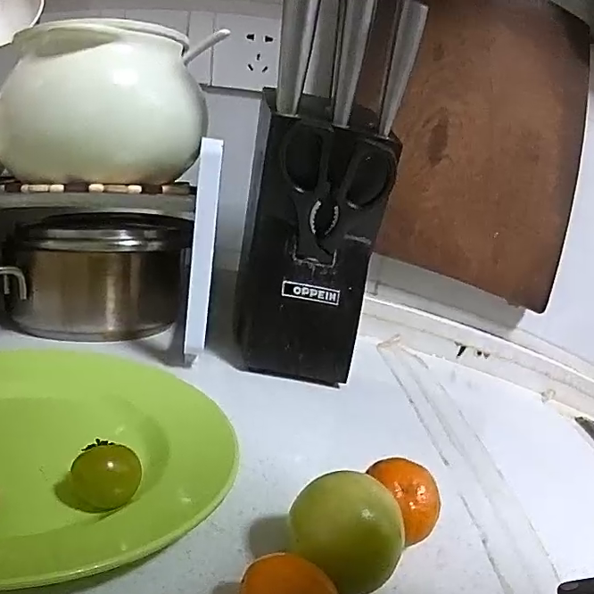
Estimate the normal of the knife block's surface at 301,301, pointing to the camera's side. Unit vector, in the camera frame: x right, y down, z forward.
[0.15, 0.09, -0.99]
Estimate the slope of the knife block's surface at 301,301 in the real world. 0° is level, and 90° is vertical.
82 deg
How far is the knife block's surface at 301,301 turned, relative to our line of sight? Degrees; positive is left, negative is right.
-9
